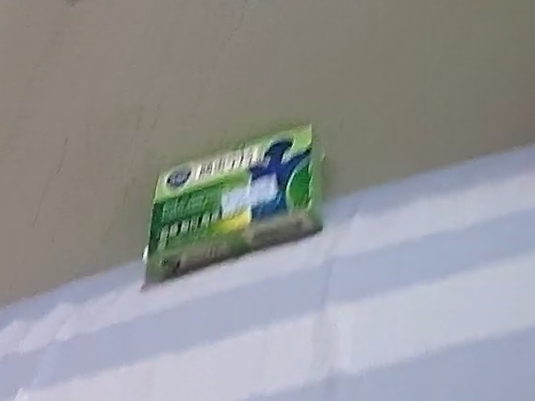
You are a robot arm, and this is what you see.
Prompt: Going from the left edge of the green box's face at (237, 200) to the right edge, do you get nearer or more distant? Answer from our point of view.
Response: nearer

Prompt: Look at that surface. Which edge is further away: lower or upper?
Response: upper

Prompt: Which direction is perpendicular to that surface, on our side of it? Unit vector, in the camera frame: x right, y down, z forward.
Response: [-0.37, -0.64, -0.67]

